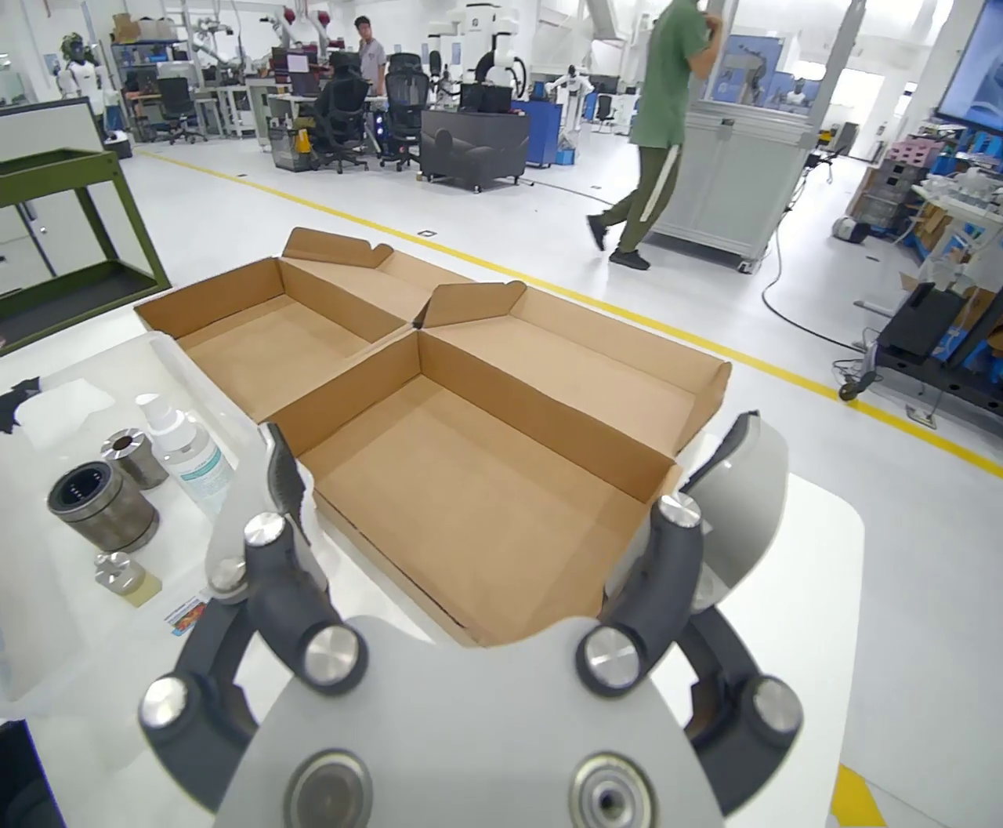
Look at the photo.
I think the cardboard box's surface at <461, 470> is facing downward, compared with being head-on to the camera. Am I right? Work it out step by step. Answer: Normal (right, down, forward): x=0.06, y=-0.69, z=-0.72
Result: no
